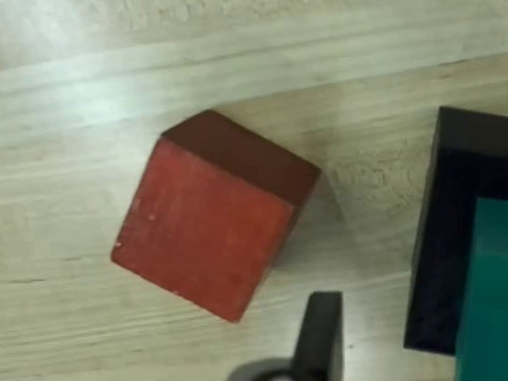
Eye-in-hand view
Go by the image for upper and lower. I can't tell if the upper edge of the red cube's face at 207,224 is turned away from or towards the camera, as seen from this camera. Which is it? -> towards
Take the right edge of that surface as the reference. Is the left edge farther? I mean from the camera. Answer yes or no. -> yes
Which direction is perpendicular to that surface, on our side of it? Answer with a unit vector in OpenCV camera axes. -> [-0.28, 0.29, -0.92]
